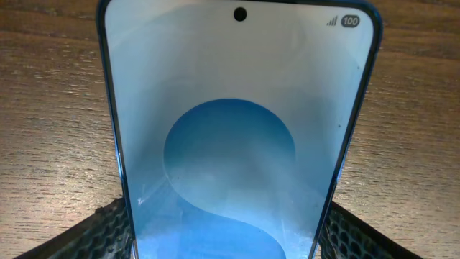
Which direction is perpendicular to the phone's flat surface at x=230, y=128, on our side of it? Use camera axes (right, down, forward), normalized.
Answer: (-0.02, 0.39, -0.92)
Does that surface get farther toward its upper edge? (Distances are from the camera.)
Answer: No
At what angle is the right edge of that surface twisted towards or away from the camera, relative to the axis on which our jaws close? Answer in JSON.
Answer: {"direction": "towards", "degrees": 1}
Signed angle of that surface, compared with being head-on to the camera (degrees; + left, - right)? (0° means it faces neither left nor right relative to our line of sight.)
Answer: 1
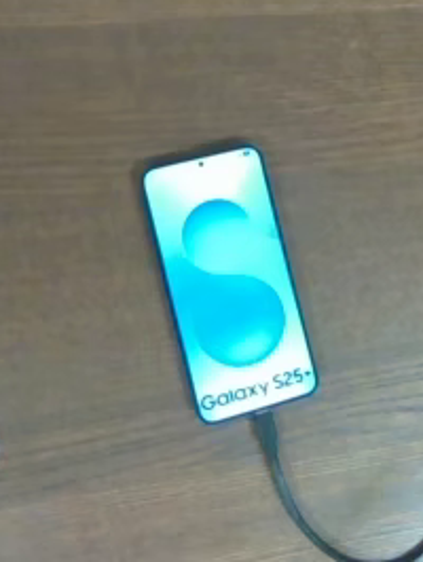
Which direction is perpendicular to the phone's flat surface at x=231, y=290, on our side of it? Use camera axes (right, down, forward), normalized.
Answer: (0.05, 0.04, -1.00)
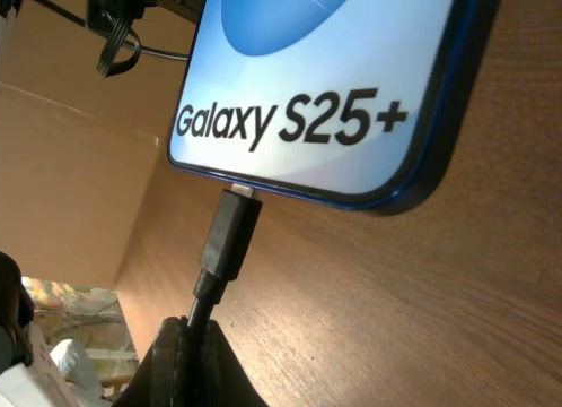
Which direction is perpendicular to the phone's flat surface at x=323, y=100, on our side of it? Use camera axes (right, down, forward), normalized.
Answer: (-0.65, -0.21, -0.73)
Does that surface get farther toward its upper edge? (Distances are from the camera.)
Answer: Yes
